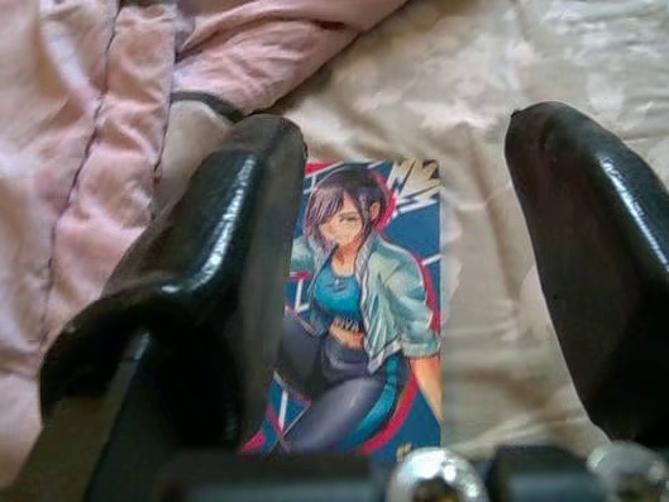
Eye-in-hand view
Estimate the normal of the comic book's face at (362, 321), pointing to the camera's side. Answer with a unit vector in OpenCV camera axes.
x=-0.14, y=-0.49, z=-0.86
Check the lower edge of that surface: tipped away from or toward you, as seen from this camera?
Toward
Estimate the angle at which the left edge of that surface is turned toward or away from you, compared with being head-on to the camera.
Away by 6°
